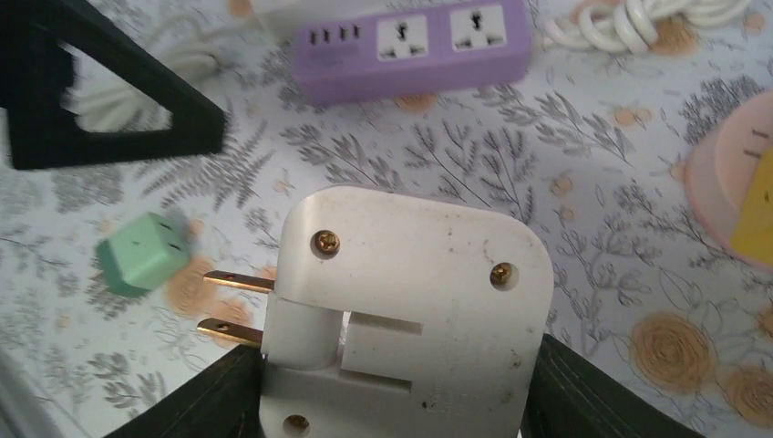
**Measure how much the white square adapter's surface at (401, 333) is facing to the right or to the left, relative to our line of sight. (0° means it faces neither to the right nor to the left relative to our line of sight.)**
0°

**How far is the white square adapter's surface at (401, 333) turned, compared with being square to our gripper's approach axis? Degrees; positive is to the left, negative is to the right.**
0

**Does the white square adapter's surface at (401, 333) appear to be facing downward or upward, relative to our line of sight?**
downward

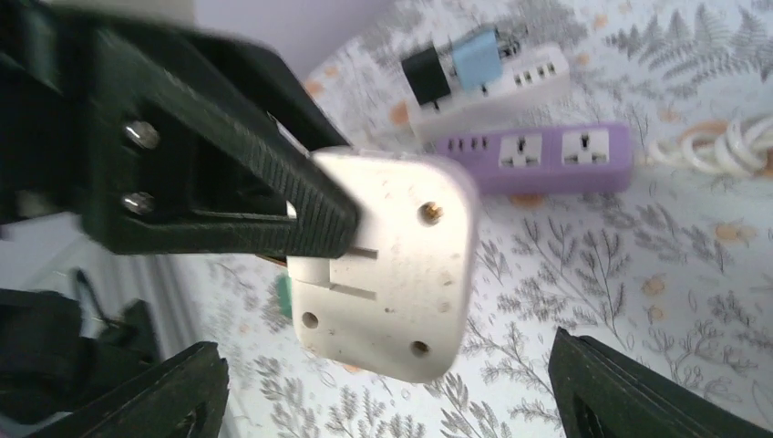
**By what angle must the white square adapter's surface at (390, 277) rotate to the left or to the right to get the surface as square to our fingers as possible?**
turn it to the right by 20°

